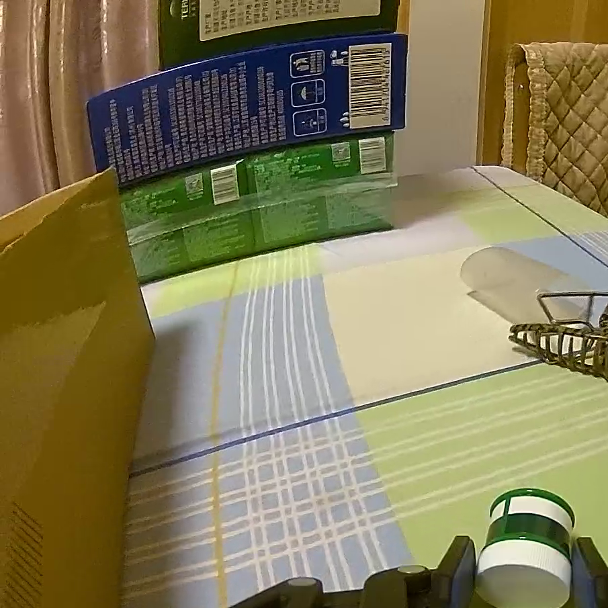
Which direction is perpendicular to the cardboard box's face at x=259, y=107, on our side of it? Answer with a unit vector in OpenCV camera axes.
x=0.08, y=0.44, z=-0.89
